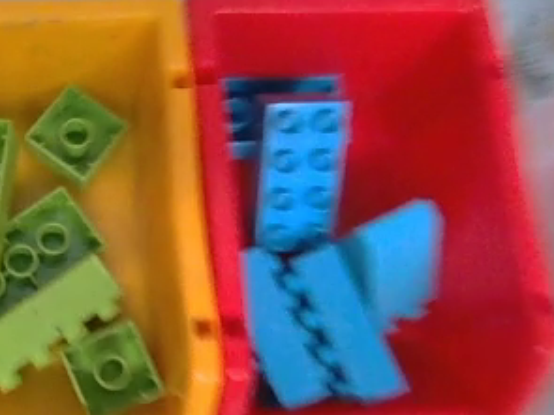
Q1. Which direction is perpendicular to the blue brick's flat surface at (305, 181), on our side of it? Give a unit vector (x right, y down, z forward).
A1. (0.29, 0.27, -0.92)

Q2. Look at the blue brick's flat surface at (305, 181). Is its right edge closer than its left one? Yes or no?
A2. no

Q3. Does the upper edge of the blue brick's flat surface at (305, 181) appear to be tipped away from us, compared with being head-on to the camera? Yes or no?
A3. no

